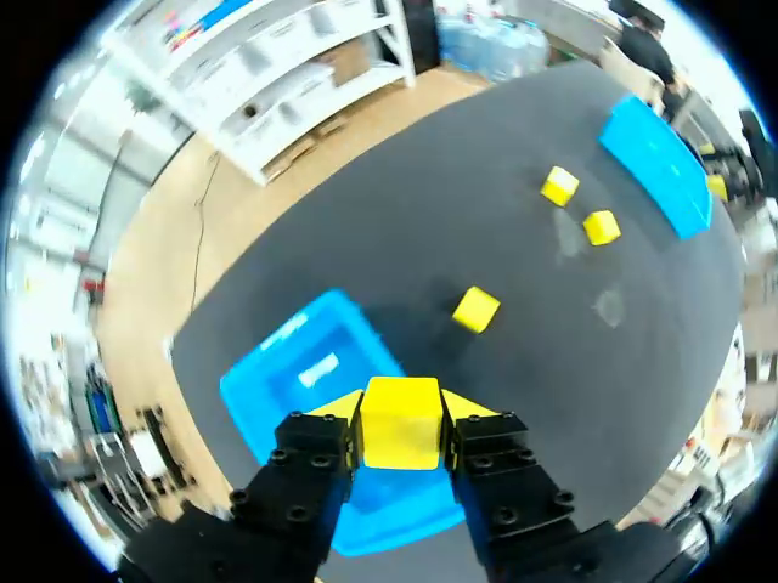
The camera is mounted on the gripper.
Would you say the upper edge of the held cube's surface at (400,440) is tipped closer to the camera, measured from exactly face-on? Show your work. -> Normal (right, down, forward): [-0.14, 0.11, -0.98]
Result: yes
